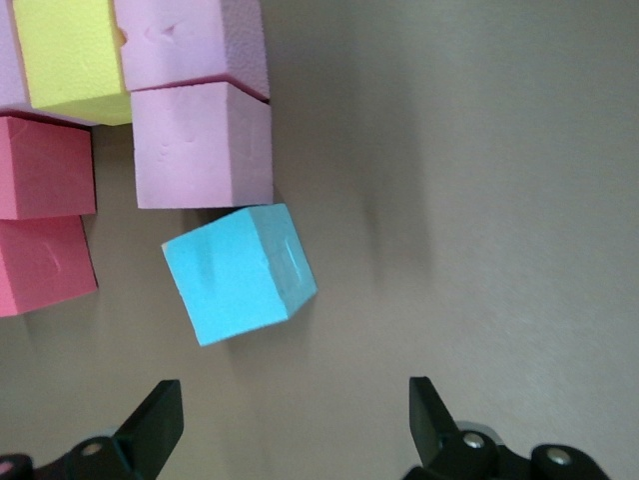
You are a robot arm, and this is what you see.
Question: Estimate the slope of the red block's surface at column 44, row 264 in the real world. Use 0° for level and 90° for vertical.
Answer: 89°

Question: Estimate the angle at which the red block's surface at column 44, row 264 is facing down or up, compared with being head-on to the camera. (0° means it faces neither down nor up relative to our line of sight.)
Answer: up by 7°

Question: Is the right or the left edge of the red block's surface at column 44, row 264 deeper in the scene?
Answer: right

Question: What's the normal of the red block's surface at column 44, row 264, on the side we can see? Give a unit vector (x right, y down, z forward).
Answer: x=0.96, y=-0.12, z=-0.25

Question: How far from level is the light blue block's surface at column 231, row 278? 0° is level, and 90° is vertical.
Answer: 2°

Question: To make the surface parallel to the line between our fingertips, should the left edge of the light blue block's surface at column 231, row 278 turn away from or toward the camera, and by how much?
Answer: turn it toward the camera by 16°

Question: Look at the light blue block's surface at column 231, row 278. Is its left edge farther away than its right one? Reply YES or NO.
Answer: YES

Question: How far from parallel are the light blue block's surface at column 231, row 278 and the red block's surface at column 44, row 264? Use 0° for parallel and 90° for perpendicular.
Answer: 88°

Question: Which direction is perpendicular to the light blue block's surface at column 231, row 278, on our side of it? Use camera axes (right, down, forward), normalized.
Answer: x=-0.27, y=0.10, z=-0.96

